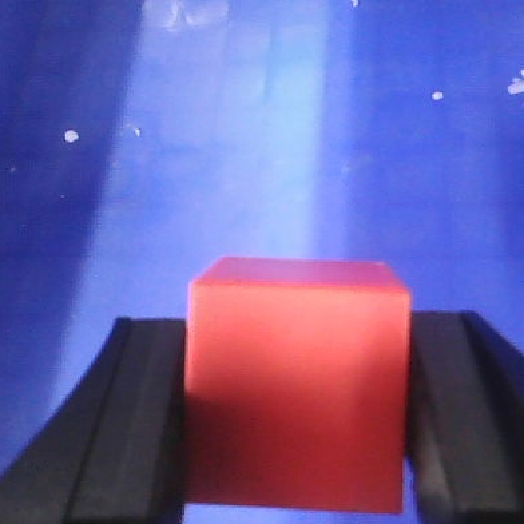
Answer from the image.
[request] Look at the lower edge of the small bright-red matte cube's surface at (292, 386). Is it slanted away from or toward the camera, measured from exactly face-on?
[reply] away
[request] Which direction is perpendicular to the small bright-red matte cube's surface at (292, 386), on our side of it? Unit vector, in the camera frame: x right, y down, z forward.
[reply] (-0.05, 0.20, -0.98)
